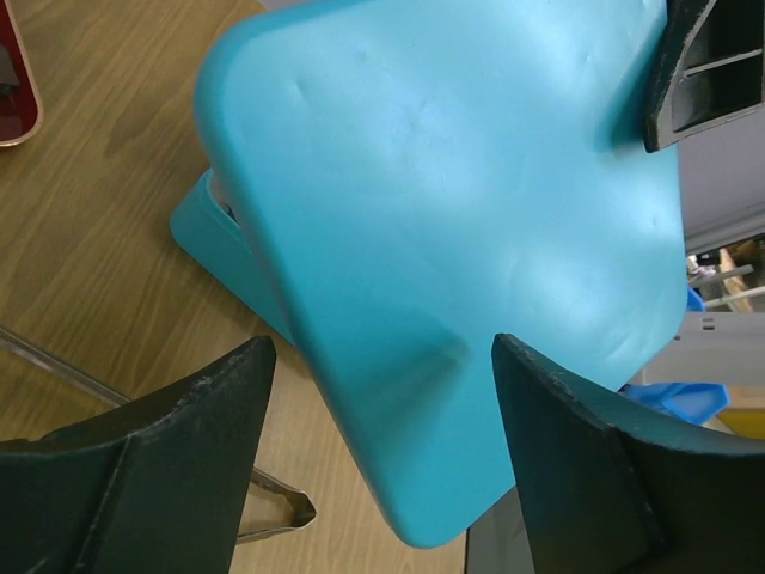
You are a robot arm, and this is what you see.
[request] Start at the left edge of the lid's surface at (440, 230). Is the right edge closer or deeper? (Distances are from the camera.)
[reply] Deeper.
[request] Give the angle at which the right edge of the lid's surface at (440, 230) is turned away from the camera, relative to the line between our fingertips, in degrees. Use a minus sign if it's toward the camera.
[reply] 30
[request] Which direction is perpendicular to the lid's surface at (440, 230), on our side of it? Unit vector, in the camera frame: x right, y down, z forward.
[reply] (0.50, 0.19, -0.85)
